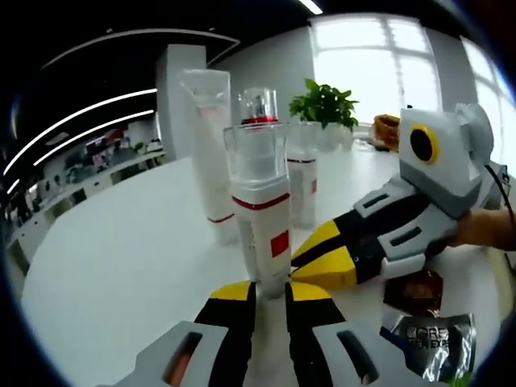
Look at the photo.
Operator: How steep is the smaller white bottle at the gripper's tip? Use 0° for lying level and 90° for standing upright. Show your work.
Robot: Ends: upper (258, 123); lower (270, 298)
Axis, lower to upper (right, down, forward): x=-0.08, y=-0.94, z=-0.33
Up: x=-0.10, y=-0.92, z=-0.38
Result: 86 degrees
